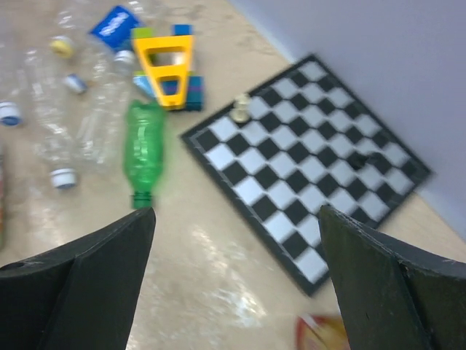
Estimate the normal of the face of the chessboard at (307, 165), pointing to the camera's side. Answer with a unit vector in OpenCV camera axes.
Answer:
x=0.10, y=-0.34, z=-0.93
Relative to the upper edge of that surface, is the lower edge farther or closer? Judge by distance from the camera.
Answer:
Closer.
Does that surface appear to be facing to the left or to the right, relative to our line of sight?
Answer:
Right.
